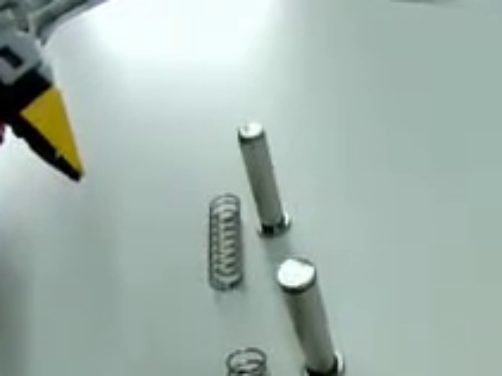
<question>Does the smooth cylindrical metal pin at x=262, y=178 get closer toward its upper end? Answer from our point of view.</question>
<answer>Yes</answer>
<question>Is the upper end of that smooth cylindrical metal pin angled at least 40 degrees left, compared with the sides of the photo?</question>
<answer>No</answer>
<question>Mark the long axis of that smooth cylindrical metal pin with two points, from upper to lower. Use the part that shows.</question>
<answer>x=248, y=123 and x=277, y=234</answer>
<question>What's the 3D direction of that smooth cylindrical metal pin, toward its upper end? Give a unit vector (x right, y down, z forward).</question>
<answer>[-0.24, -0.73, -0.63]</answer>
